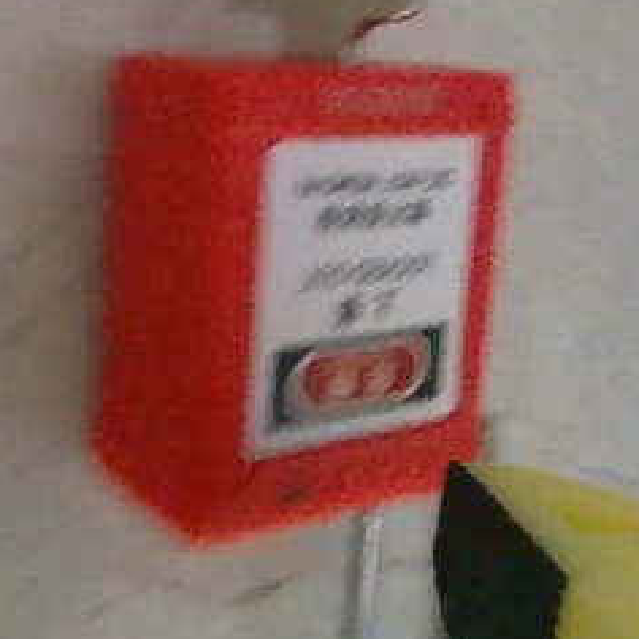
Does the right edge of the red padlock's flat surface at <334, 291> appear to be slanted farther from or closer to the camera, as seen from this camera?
farther from the camera
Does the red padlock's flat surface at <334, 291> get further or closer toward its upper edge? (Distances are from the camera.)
closer
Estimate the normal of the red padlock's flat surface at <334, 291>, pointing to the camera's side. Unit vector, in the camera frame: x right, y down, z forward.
x=0.65, y=0.26, z=-0.72
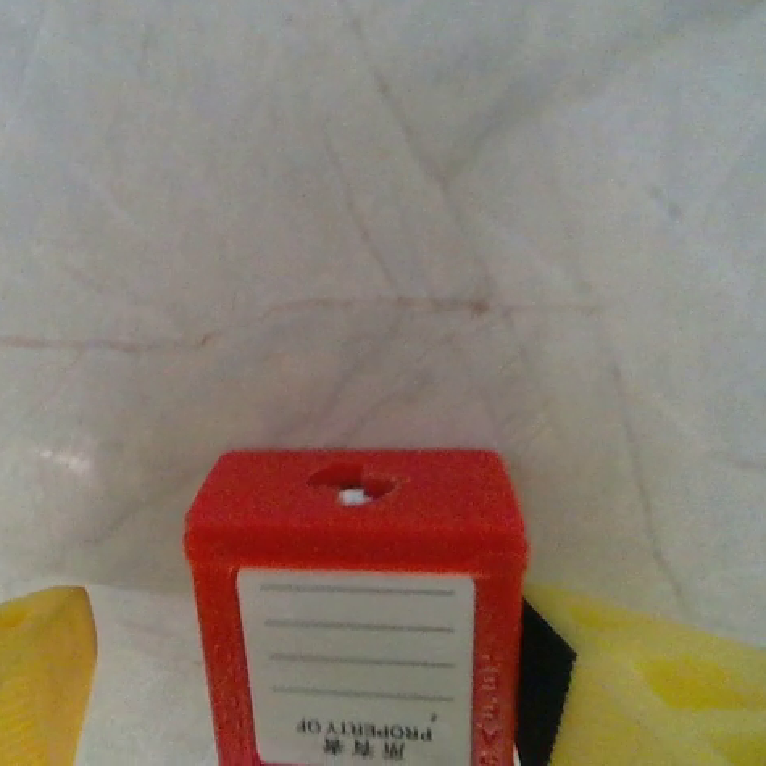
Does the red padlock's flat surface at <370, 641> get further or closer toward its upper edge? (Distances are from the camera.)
closer
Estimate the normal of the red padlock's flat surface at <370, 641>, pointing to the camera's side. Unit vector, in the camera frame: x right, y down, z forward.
x=0.01, y=0.32, z=-0.95
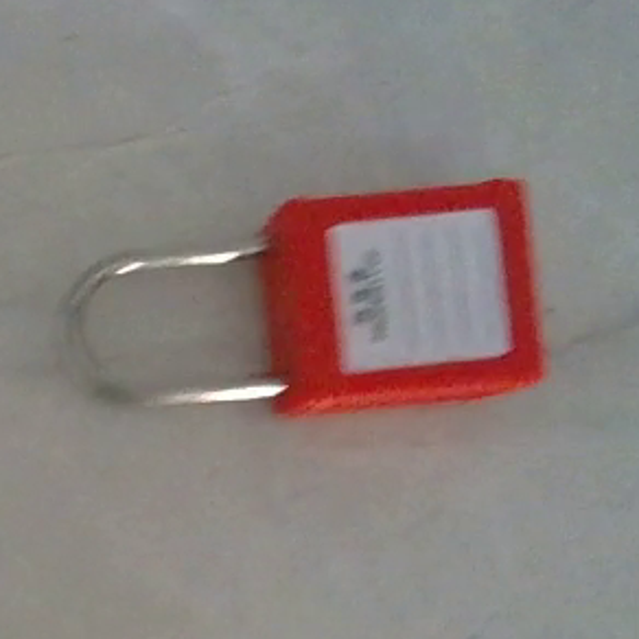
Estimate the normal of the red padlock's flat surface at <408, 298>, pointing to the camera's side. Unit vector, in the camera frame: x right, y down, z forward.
x=0.32, y=-0.21, z=-0.92
